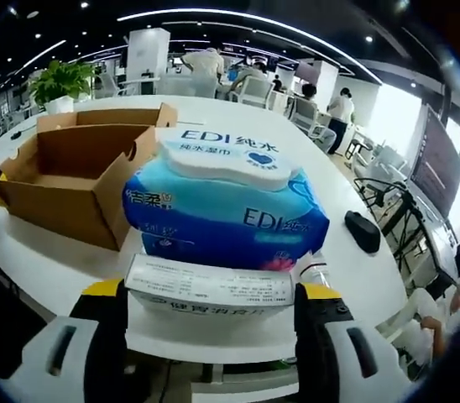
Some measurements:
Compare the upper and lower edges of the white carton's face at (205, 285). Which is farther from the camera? The upper edge
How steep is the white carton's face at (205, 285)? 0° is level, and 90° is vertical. 1 degree
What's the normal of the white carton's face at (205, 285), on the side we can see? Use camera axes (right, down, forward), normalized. (0.19, -0.72, -0.67)
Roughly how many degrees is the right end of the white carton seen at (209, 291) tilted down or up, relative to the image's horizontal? 5 degrees down
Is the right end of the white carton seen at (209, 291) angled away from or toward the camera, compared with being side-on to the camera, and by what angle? 4 degrees away from the camera
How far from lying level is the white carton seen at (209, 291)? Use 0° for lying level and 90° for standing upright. 2 degrees
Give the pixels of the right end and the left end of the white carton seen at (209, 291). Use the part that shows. (293, 292) and (125, 277)
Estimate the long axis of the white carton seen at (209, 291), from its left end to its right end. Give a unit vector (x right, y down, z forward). (0.99, 0.11, 0.12)
